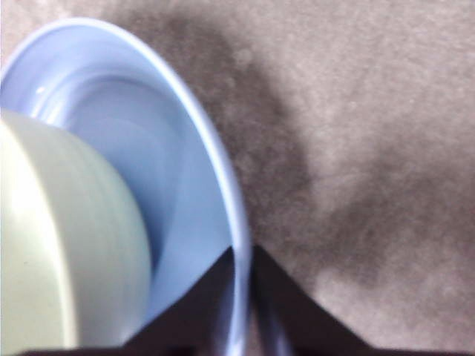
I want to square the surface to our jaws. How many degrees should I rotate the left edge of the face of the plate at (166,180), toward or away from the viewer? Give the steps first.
Normal (right, down, forward): (-0.59, 0.09, -0.81)
Line between the fingertips: (1.00, 0.01, -0.01)
Result: turn it toward the viewer by 35°
